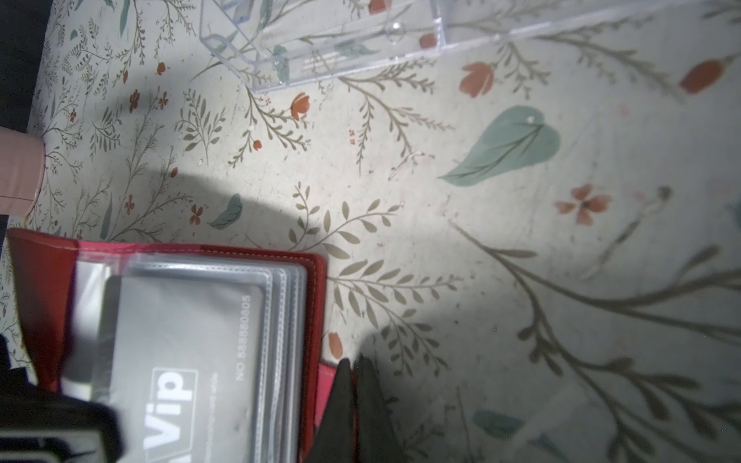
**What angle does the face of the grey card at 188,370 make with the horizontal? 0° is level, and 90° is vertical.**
19°

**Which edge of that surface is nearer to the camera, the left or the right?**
The right edge

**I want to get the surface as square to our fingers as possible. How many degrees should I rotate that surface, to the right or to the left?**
Turn it 9° to the right

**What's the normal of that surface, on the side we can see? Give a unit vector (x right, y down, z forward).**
x=-0.10, y=-0.03, z=-0.99

